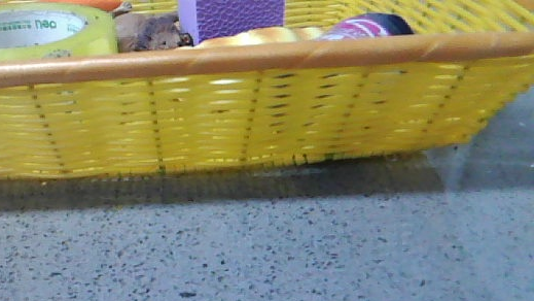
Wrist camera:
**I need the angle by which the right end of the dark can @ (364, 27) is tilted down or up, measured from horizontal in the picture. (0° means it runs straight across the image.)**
7 deg up

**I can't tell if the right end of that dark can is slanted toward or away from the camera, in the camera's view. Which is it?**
away from the camera

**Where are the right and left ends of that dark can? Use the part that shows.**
(413, 21) and (318, 32)

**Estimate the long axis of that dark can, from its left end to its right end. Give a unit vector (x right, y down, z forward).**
x=0.89, y=-0.16, z=0.43

